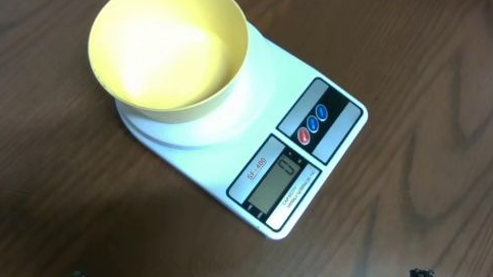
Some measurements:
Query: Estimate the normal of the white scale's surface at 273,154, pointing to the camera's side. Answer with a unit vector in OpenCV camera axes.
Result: x=0.09, y=-0.35, z=-0.93
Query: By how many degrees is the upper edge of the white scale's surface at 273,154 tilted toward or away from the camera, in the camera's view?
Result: away by 18°
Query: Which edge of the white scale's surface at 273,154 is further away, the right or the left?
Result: right
